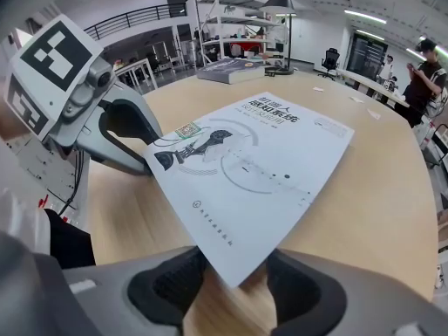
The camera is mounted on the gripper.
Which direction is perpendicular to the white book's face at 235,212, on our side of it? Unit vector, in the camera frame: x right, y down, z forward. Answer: [-0.11, -0.65, -0.75]
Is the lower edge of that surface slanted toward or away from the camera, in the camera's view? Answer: Toward
